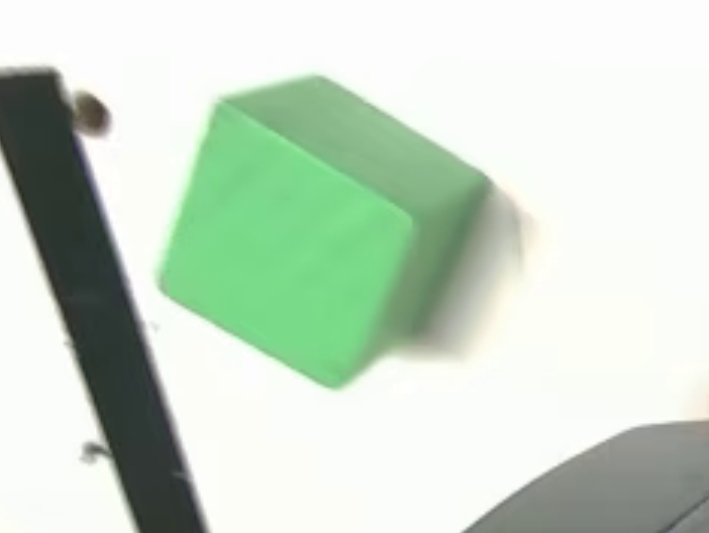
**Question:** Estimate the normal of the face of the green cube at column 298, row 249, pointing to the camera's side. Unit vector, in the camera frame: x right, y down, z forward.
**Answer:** x=-0.39, y=0.26, z=-0.88

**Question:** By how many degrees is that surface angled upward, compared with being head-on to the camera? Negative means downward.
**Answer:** -16

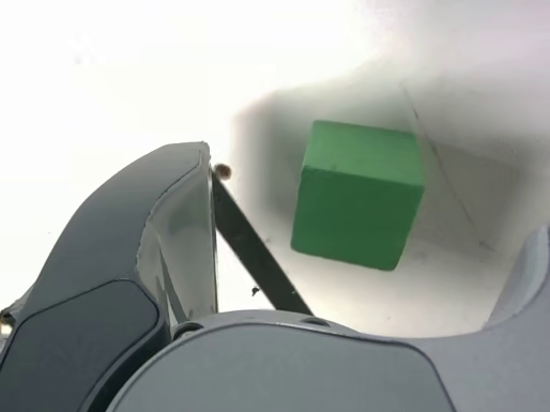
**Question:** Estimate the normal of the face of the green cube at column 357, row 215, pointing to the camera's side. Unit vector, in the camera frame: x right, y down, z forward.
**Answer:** x=-0.19, y=0.56, z=-0.81

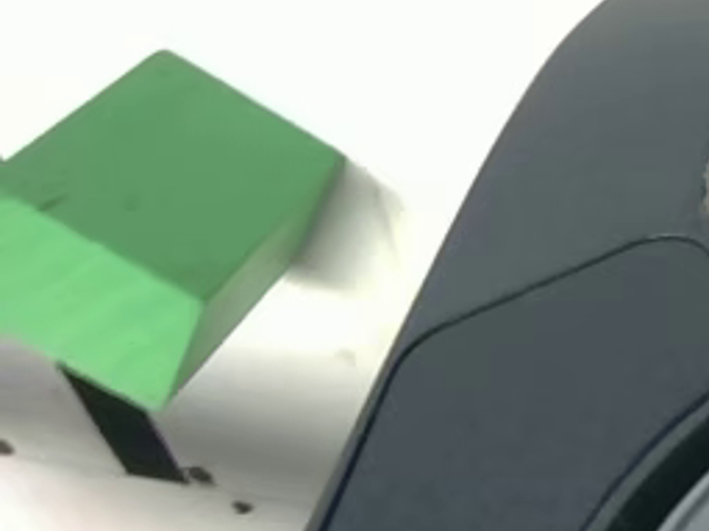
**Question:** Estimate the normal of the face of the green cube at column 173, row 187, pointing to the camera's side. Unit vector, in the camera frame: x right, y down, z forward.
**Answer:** x=0.25, y=-0.52, z=-0.82

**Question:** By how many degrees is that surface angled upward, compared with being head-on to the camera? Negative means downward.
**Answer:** 35

